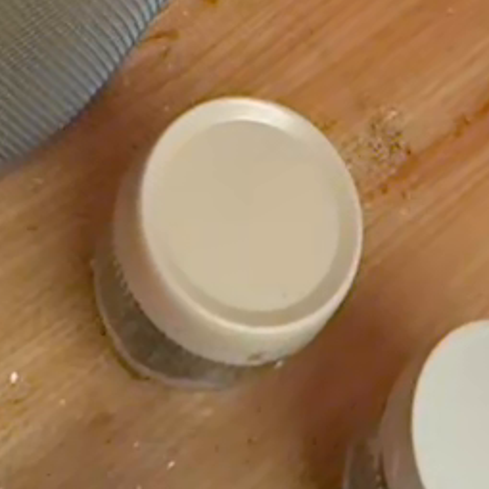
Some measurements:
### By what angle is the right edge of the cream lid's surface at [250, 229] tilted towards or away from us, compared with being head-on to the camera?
22 deg away from us

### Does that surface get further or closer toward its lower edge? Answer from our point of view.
Closer

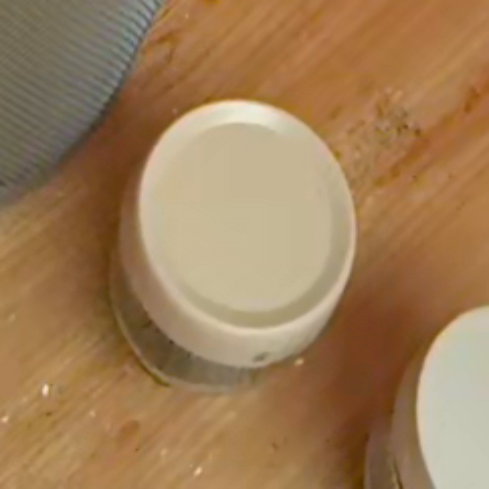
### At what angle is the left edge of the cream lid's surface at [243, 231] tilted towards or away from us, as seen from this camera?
14 deg towards us

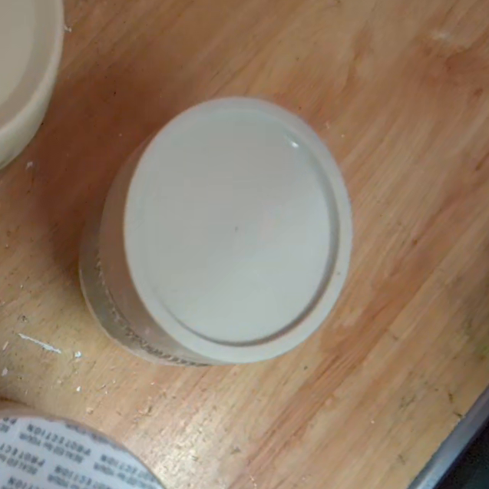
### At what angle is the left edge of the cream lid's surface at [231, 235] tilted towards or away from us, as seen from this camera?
31 deg towards us

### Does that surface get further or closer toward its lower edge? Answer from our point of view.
Closer

